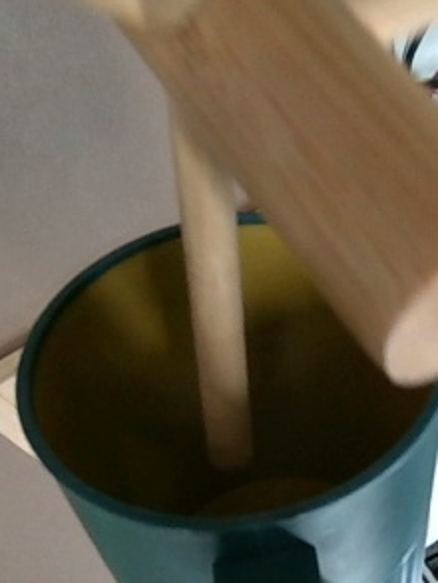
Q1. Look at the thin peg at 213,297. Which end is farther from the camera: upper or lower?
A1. The lower end

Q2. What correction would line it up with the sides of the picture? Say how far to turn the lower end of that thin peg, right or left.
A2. Turn it 6 degrees left

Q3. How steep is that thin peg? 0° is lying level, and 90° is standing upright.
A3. 7 degrees

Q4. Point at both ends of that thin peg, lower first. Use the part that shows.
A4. 233,470 and 193,111

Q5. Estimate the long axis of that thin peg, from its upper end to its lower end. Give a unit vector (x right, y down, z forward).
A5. (0.06, 0.71, 0.70)

